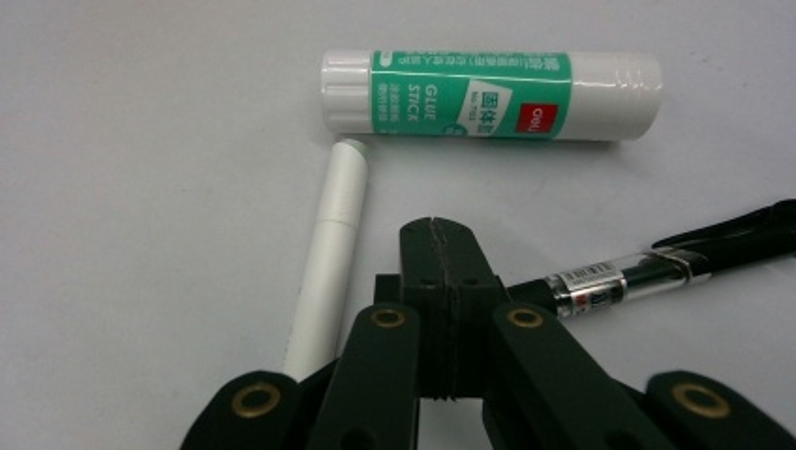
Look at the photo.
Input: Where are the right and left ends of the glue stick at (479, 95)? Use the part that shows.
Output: (659, 101) and (321, 92)
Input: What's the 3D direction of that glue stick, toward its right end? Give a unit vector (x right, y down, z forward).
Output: x=1.00, y=0.04, z=-0.05
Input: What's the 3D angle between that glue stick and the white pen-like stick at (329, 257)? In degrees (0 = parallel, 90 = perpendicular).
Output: 85°
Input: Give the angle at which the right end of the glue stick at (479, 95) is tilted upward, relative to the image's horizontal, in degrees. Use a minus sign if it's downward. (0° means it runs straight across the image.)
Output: -2
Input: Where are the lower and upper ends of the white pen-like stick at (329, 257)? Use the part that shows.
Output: (303, 380) and (354, 140)
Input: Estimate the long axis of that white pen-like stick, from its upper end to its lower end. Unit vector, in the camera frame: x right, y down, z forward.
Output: x=-0.15, y=0.93, z=-0.34
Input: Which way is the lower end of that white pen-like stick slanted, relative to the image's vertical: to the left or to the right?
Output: to the left
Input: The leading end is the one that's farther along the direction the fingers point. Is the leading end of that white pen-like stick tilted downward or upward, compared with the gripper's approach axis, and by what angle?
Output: 52° upward
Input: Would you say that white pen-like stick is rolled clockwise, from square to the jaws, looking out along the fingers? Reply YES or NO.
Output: YES
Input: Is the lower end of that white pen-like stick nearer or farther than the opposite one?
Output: nearer
